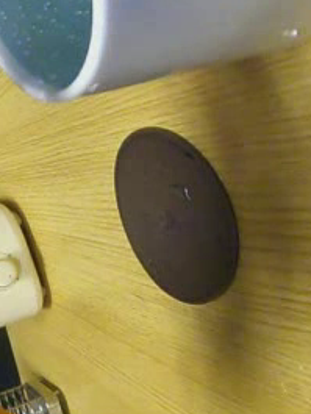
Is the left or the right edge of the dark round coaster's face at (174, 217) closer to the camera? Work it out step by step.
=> Normal (right, down, forward): [-0.78, 0.31, -0.55]
Result: Right
